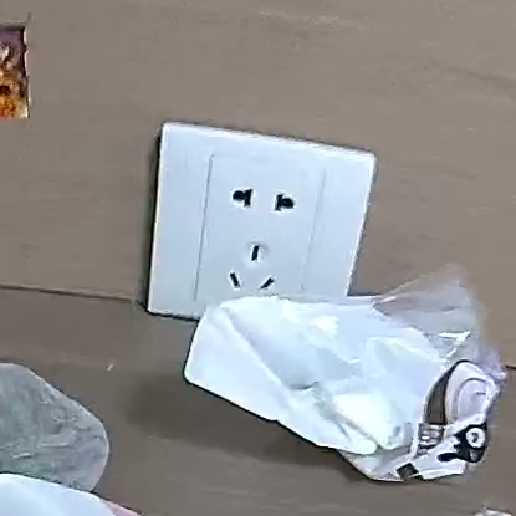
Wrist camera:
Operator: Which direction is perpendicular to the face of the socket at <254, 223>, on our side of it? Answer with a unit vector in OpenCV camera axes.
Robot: (0.02, 0.39, -0.92)
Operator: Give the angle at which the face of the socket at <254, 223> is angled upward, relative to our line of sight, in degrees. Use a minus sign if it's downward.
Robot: -21
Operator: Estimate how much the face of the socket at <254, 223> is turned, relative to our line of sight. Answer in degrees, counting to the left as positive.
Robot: -1
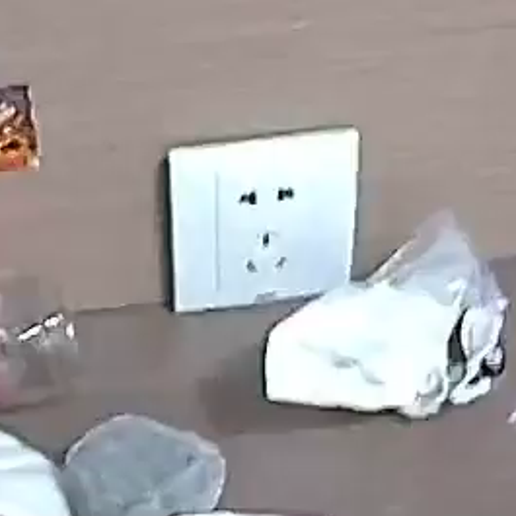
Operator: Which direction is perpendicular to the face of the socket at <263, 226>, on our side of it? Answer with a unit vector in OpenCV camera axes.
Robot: (0.21, 0.54, -0.82)
